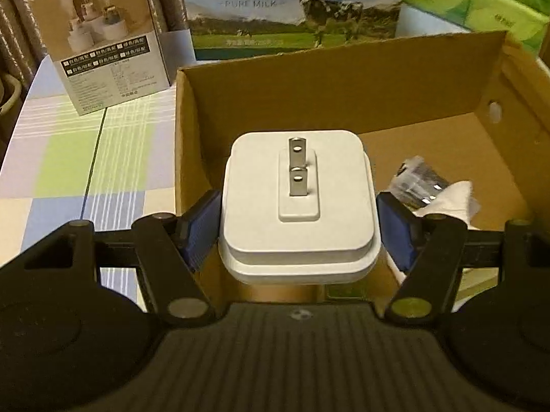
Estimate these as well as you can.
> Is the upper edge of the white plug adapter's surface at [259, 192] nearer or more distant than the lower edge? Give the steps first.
Normal (right, down, forward): (-0.08, -0.50, -0.86)
Result: more distant
